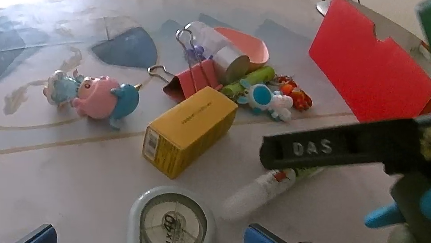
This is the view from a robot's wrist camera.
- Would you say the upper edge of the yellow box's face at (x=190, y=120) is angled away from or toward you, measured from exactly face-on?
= away
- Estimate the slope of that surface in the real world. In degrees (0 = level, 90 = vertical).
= 1°
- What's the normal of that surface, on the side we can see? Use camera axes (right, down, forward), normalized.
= (0.30, -0.70, -0.65)
